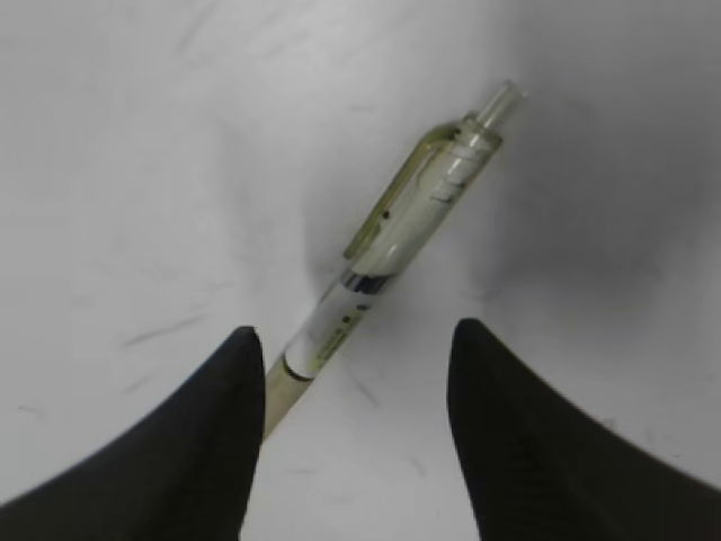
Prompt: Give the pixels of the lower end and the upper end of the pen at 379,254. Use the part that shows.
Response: 252,428 and 507,80

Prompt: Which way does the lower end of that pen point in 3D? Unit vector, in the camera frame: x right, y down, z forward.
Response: [-0.55, 0.75, 0.37]

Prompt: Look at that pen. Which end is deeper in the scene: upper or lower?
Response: Lower.

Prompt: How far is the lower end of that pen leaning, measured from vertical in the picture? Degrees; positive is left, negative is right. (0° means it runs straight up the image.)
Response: 36

